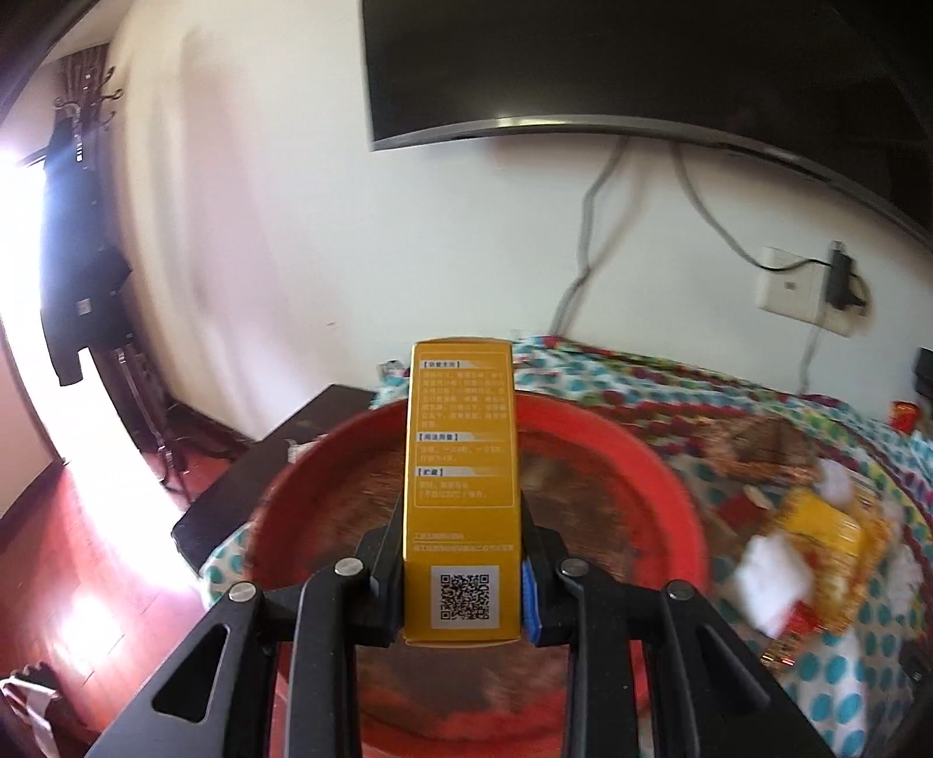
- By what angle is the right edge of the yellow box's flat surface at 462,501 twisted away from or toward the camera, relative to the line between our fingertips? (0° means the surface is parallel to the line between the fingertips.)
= 0°.
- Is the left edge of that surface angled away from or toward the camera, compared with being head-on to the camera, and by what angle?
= 1° toward.
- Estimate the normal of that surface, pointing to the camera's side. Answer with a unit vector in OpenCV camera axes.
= (0.03, -0.42, -0.91)
